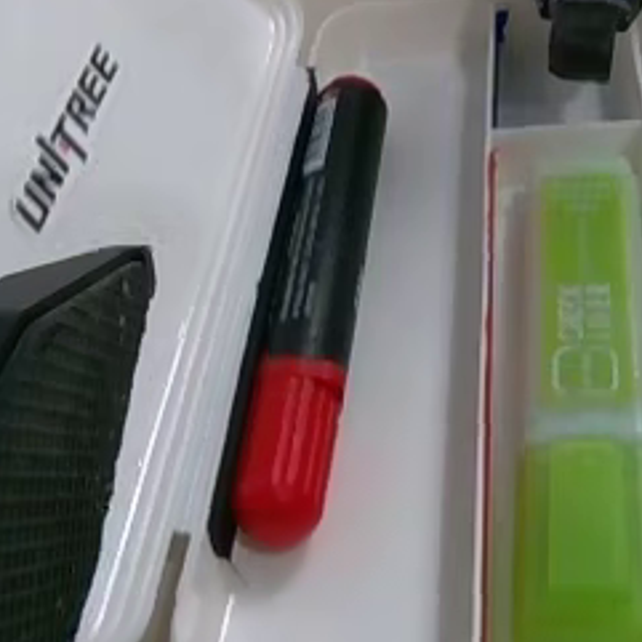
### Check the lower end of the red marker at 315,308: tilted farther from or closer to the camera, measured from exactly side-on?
closer to the camera

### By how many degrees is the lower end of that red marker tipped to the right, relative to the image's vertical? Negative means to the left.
-11

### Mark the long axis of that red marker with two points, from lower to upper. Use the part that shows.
270,548 and 359,78

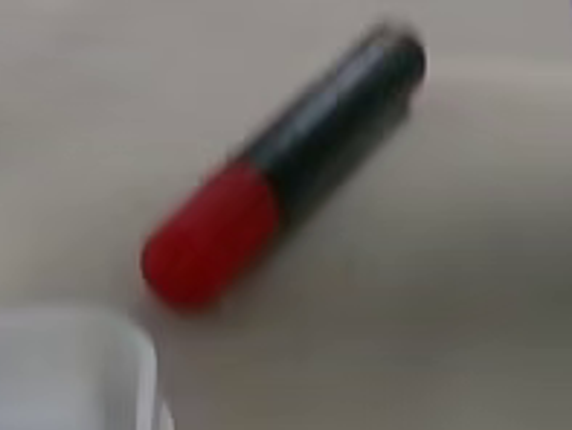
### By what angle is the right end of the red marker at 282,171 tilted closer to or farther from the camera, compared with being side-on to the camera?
55° farther from the camera

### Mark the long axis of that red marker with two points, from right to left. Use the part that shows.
418,41 and 156,293

